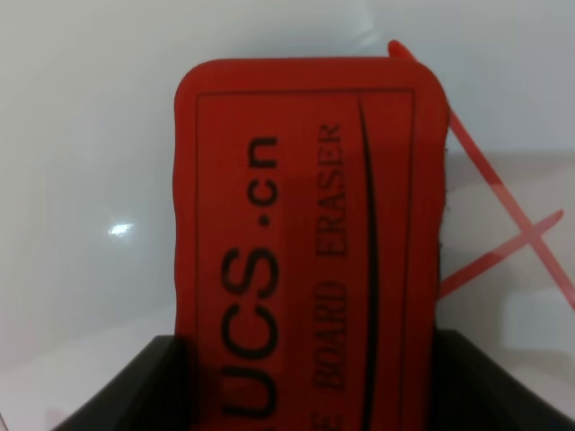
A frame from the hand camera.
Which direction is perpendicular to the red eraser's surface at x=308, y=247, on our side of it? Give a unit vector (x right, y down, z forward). [-0.11, 0.05, -0.99]
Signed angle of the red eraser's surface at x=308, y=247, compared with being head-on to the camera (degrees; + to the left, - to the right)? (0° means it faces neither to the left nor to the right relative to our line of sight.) 4
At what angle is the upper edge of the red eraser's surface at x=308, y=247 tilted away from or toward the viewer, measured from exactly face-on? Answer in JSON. {"direction": "toward", "degrees": 6}
